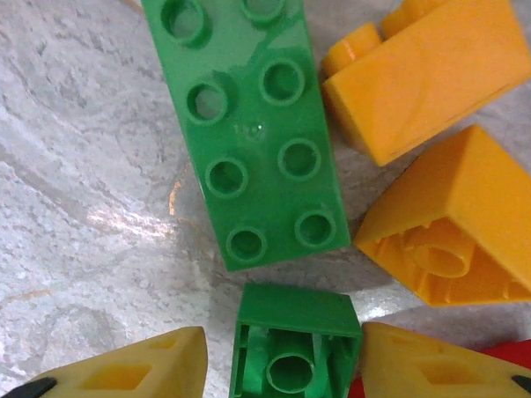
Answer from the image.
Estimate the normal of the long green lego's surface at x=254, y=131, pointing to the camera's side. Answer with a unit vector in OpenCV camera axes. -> (-0.05, 0.24, -0.97)
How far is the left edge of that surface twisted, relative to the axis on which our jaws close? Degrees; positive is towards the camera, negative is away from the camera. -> -1
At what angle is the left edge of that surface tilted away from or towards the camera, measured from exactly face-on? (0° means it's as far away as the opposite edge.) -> Away from the camera by 5 degrees
